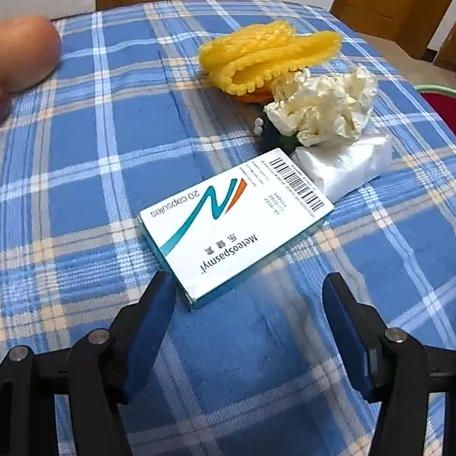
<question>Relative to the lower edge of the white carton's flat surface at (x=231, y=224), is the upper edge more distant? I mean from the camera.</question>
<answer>yep</answer>
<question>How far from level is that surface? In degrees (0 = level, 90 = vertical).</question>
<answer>1°</answer>
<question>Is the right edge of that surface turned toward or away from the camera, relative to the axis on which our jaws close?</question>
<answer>away</answer>
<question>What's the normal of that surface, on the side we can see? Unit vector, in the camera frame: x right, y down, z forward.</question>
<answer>(0.11, -0.47, -0.88)</answer>
